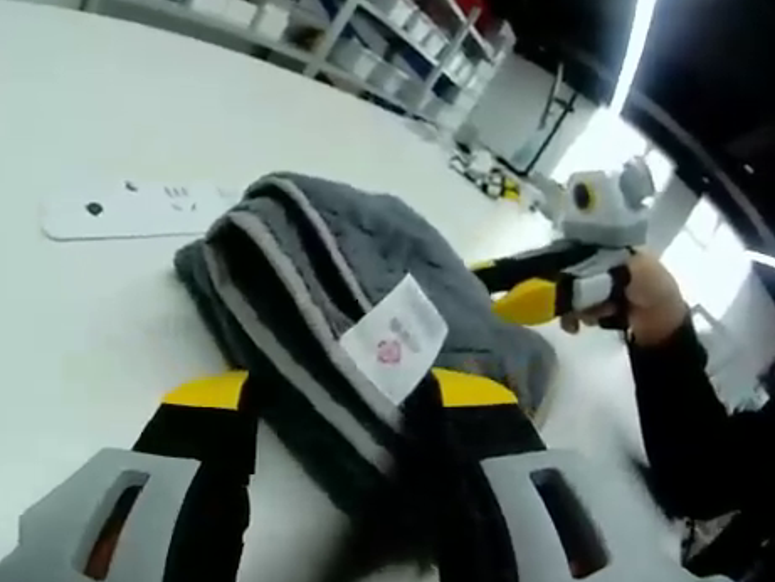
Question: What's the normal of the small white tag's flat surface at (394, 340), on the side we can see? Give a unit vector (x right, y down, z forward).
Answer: (0.61, -0.39, -0.69)

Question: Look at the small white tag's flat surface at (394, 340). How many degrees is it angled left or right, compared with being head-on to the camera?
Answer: 41 deg right.

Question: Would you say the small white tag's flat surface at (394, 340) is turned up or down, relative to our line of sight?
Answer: Up.

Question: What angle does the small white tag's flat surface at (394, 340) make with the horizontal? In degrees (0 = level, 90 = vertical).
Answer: 21 deg.

